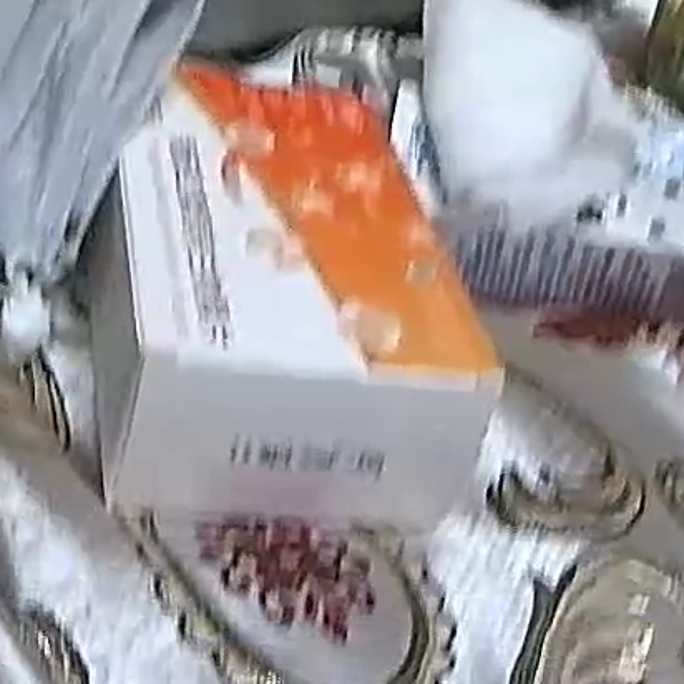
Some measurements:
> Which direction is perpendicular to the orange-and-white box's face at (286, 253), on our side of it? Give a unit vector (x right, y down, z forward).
[0.26, -0.77, -0.59]
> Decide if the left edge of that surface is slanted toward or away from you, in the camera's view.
toward me
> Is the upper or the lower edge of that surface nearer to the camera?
the lower edge
